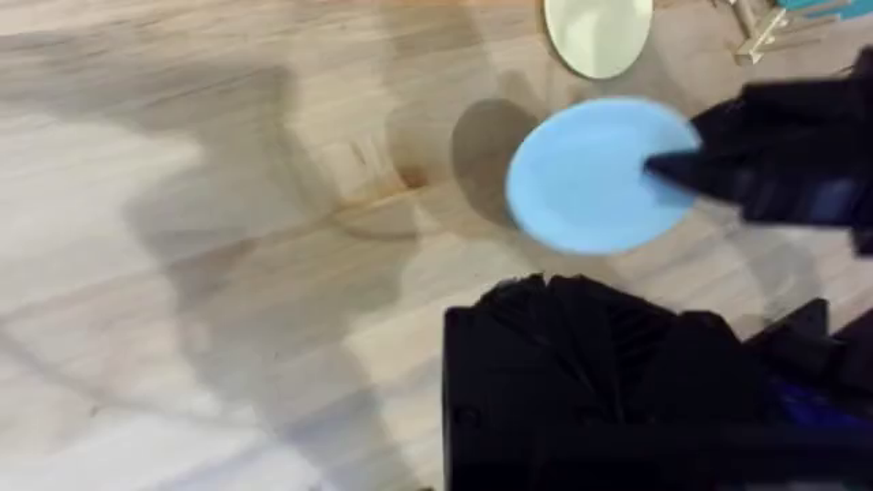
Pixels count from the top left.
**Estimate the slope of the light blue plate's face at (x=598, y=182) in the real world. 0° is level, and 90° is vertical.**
44°

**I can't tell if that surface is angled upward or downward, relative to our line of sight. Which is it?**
Downward

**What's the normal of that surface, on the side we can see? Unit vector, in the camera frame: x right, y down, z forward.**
(-0.14, 0.63, -0.76)

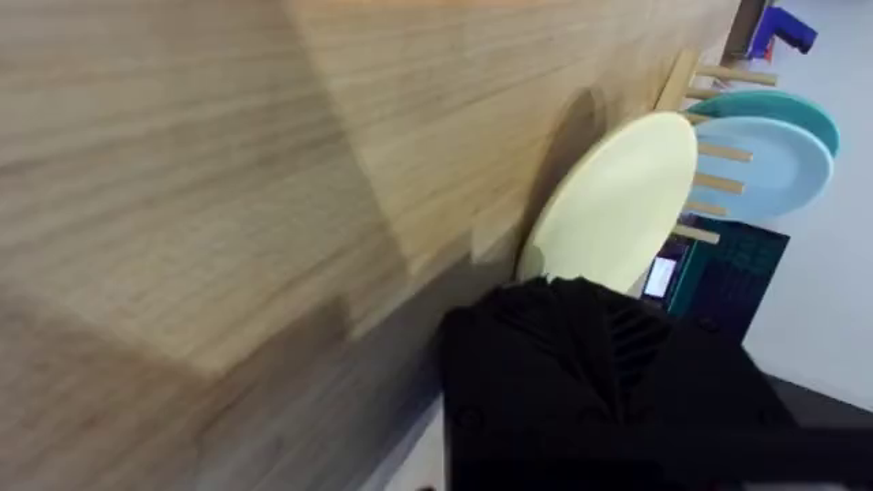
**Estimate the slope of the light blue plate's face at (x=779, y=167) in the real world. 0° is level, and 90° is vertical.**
83°

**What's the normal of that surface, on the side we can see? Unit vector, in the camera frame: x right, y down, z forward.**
(-0.38, 0.82, -0.43)

